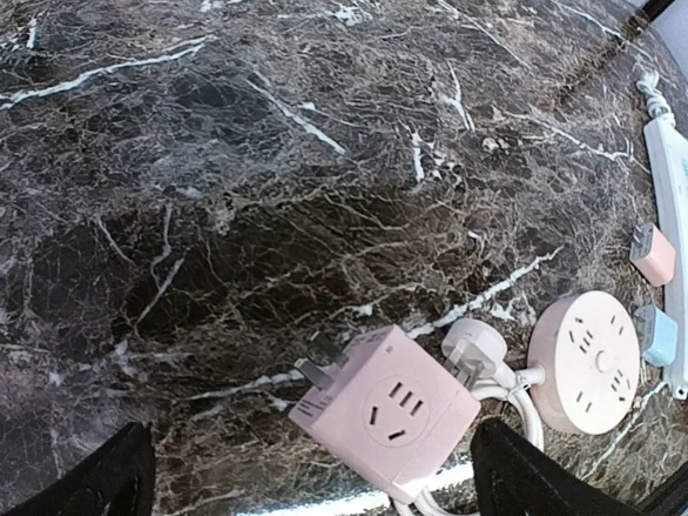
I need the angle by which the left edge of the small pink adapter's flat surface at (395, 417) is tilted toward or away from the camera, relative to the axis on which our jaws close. 12 degrees toward the camera.
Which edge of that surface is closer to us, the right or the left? The left edge.
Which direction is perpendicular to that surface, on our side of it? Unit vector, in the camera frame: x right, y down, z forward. (0.27, -0.27, -0.92)
